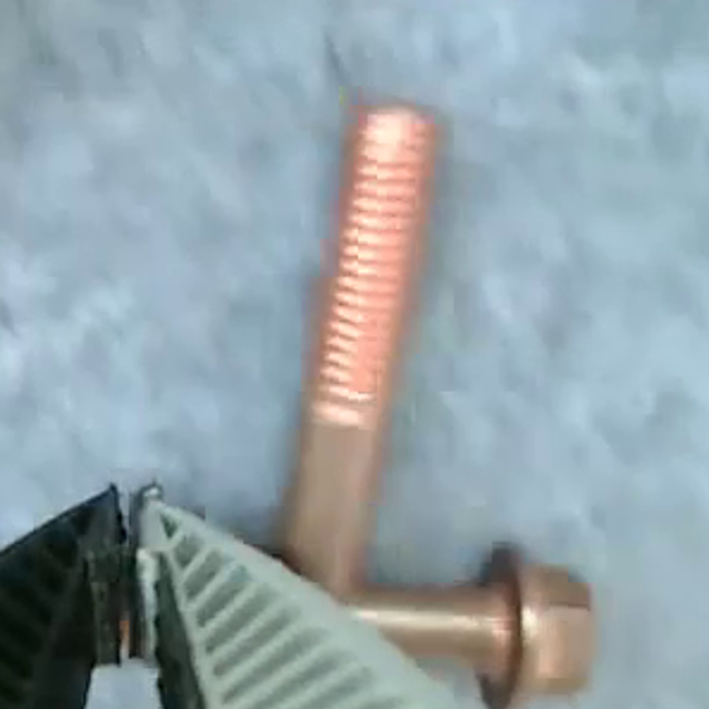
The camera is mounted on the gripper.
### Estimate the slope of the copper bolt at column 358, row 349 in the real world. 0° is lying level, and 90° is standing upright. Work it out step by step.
Ends: upper column 401, row 105; lower column 316, row 591
Axis, lower to upper (right, down, forward): [0.15, -0.87, -0.48]
Up: [0.16, 0.51, -0.85]
Result: 0°

